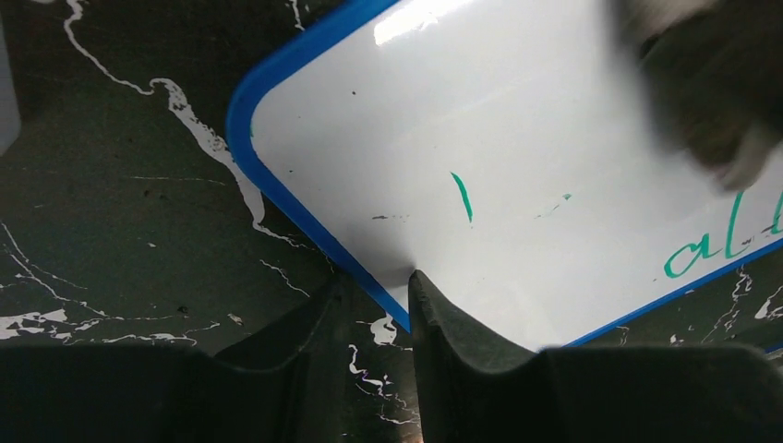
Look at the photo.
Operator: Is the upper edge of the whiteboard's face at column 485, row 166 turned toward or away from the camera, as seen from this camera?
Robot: Toward the camera
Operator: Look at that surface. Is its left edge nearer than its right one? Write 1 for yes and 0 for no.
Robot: 1
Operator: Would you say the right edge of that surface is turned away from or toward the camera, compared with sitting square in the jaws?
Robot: Away from the camera
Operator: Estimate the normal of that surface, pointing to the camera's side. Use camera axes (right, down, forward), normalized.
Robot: (0.24, 0.63, -0.74)
